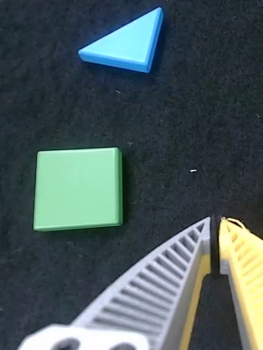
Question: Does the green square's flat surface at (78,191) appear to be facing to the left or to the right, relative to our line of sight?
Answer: Left.

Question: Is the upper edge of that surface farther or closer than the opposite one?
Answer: Farther.

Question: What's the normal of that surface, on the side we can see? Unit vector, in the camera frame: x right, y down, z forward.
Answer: x=-0.22, y=-0.24, z=-0.95

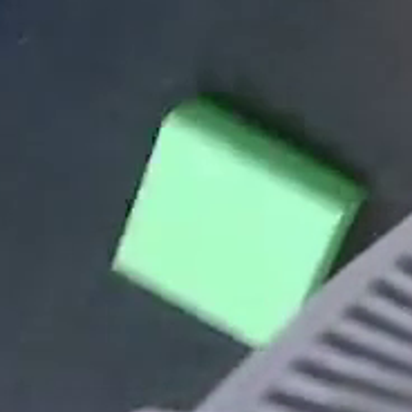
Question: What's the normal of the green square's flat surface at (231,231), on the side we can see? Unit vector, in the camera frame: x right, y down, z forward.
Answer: x=-0.55, y=0.44, z=-0.71

